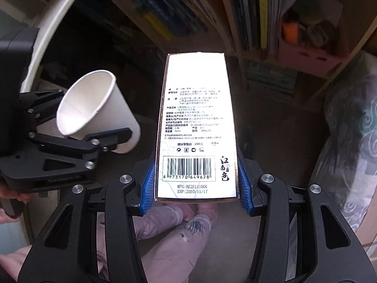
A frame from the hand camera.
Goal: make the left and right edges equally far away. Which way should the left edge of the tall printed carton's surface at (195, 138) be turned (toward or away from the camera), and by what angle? Turn it 1 degree toward the camera.
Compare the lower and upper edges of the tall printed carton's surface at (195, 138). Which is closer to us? Lower.
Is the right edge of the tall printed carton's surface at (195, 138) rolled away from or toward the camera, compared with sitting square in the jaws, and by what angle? 1 degree toward.
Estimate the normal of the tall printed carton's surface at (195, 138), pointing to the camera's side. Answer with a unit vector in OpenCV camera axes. [-0.05, -0.31, -0.95]
